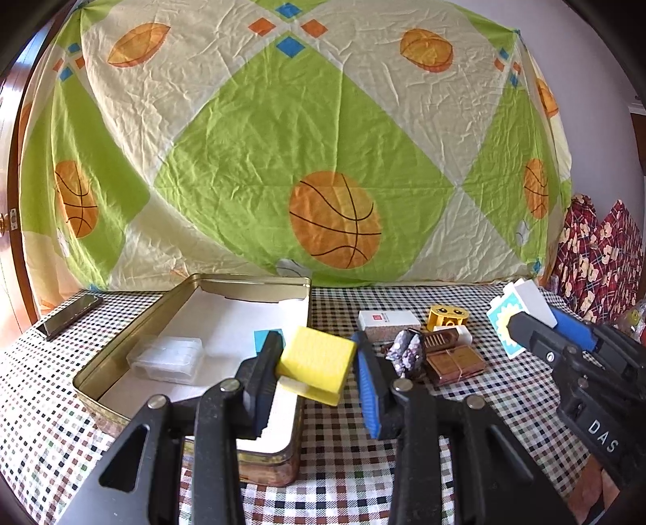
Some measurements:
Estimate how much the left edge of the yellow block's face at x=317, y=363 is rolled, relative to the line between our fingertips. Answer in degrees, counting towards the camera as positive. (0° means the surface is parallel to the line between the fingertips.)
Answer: -2
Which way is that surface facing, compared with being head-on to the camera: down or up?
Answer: up
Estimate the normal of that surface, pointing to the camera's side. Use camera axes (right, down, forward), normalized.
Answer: [0.00, -0.65, -0.76]
